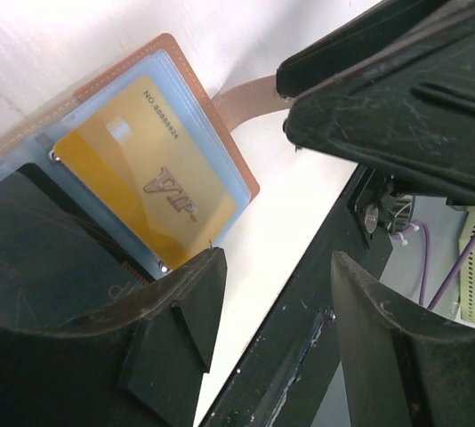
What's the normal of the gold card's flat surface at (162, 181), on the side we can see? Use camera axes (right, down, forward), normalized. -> [0.70, 0.04, -0.71]
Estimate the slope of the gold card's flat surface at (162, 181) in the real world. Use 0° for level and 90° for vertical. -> 3°.
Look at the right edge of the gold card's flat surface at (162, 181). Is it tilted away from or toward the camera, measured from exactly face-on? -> Away from the camera.
